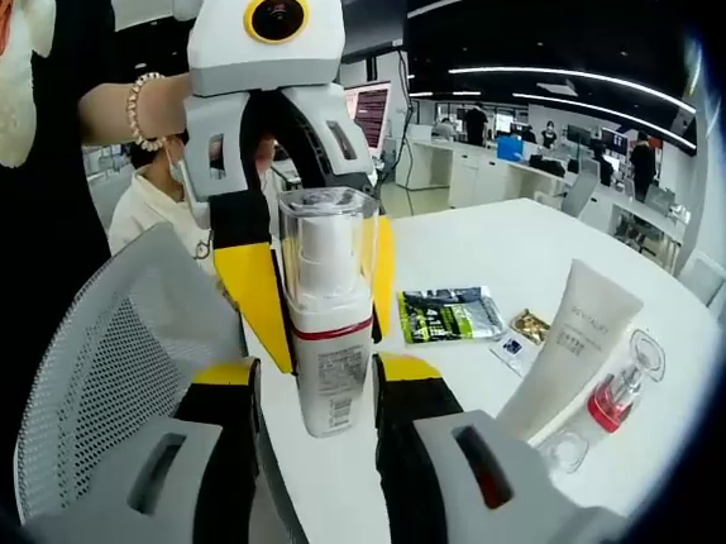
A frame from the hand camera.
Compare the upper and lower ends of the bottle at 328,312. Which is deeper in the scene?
the lower end
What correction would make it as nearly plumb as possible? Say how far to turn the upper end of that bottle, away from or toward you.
turn it toward me by 9°
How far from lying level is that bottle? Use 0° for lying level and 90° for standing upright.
81°
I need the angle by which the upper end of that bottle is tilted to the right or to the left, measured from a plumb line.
0°
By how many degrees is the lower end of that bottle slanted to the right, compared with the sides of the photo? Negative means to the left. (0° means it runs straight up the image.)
2
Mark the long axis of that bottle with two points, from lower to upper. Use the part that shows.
331,435 and 324,188
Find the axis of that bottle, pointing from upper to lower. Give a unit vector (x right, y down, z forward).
(-0.01, 0.92, 0.40)
